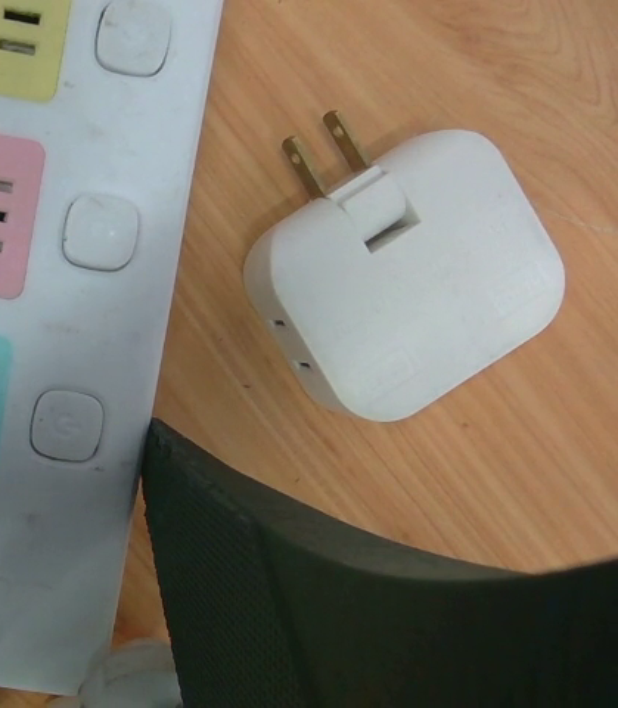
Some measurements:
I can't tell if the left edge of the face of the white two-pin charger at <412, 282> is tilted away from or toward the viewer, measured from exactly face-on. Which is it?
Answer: toward
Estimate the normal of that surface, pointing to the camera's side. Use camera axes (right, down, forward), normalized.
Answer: x=0.46, y=0.03, z=-0.89
